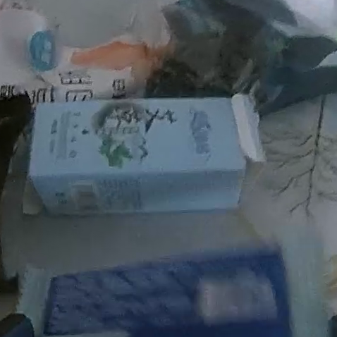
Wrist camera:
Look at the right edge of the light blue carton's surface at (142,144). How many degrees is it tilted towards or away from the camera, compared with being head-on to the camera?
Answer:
Towards by 4 degrees
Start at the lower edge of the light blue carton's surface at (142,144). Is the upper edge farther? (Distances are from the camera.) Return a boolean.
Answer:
True
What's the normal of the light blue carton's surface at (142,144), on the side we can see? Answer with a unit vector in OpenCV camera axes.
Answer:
x=-0.01, y=-0.50, z=-0.86
